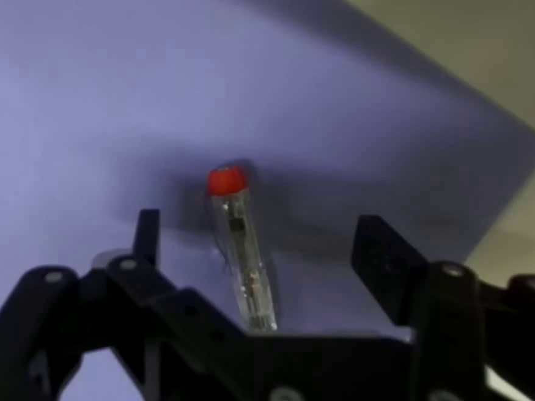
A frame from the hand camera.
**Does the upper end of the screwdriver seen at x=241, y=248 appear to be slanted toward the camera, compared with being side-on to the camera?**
yes

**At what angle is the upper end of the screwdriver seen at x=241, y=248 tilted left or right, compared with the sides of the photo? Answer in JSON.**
{"direction": "left", "degrees": 15}

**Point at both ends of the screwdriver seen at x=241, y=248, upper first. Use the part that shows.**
x=220, y=167 and x=264, y=334

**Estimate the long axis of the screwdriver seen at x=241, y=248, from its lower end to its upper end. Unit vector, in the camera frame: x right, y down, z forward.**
x=-0.21, y=-0.92, z=-0.32

